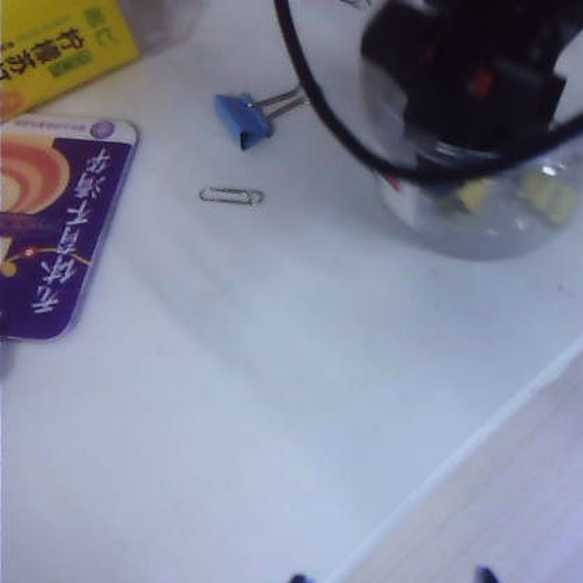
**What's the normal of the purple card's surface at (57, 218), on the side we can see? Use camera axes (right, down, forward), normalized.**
x=-0.13, y=-0.46, z=-0.88

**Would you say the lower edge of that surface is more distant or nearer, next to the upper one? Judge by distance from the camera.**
nearer

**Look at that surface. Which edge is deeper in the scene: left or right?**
left

